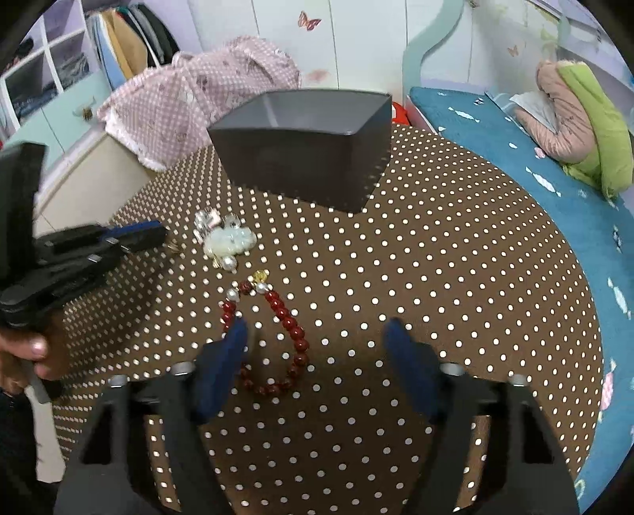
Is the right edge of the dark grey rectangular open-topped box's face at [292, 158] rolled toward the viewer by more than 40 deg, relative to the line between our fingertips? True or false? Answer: False.
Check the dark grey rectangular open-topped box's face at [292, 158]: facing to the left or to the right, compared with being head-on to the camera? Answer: Left.
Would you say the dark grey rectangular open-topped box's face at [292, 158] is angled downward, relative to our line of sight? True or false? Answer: True.
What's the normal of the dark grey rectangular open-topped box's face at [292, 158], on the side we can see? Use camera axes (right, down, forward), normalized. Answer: x=-0.47, y=0.76, z=-0.44
